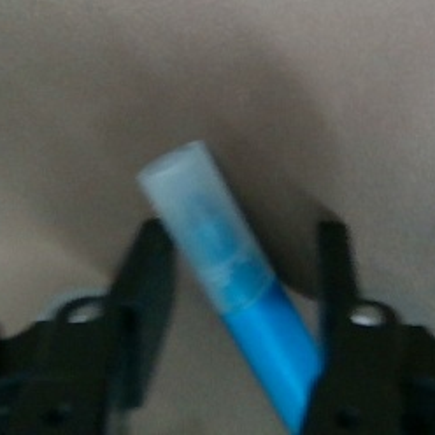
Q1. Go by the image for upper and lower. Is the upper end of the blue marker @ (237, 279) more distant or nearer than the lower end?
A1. nearer

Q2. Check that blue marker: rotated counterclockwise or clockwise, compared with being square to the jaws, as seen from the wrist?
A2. counterclockwise

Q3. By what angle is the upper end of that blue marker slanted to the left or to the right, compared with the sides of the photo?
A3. to the left by 30°

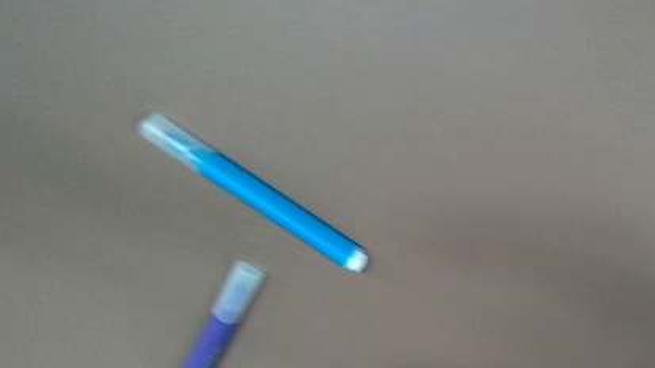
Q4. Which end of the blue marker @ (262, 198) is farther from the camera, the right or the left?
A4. the left end

